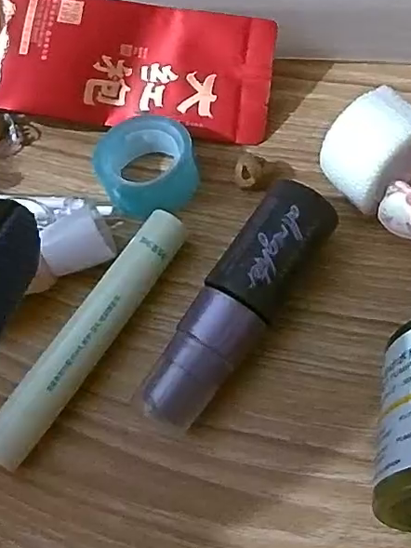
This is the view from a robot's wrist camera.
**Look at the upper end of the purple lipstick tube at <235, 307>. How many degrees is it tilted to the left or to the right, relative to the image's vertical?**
33° to the right

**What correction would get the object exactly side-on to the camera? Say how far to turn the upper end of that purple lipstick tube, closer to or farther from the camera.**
turn it 5° closer to the camera

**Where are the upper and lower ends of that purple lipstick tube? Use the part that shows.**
<310, 188> and <157, 421>

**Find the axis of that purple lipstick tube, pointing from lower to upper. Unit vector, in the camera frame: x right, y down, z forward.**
x=0.55, y=-0.83, z=0.10

